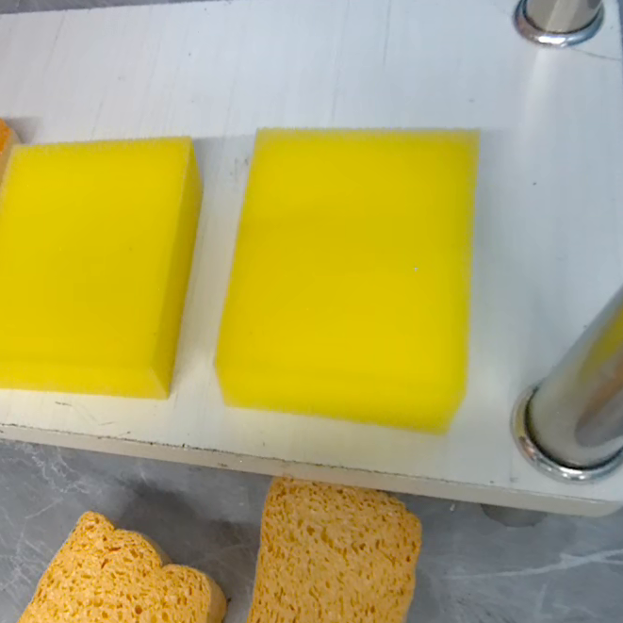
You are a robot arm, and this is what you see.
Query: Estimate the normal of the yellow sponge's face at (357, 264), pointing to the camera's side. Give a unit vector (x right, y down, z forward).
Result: (-0.03, -0.49, -0.87)
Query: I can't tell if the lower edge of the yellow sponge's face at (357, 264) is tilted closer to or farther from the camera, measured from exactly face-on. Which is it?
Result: closer to the camera
